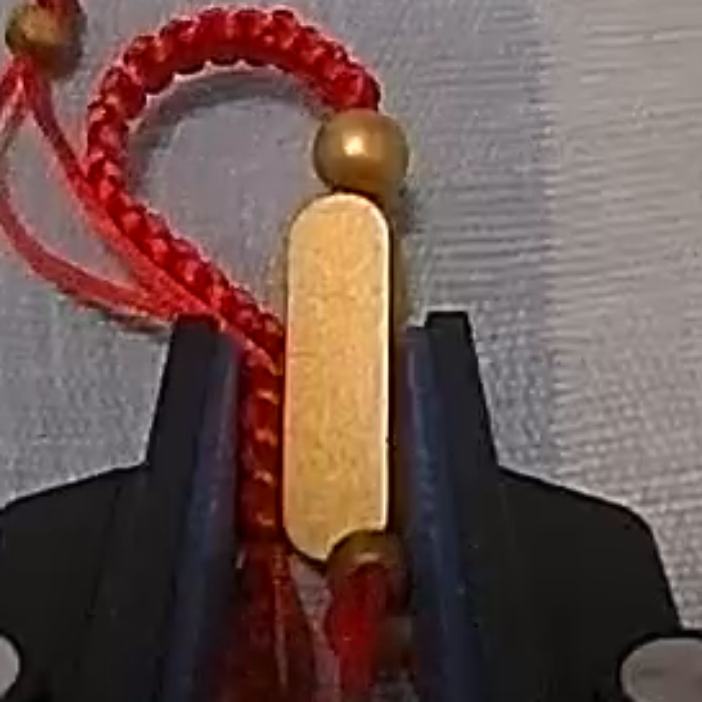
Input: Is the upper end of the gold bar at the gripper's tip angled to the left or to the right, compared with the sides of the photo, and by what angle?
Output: 2° to the right
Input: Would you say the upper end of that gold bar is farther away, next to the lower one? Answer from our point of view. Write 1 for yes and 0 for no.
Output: 1
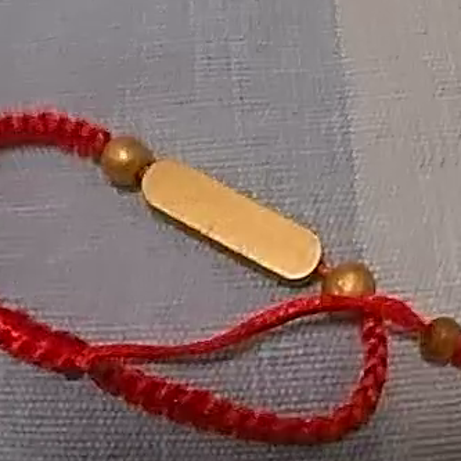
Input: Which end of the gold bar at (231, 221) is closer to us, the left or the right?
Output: the right end
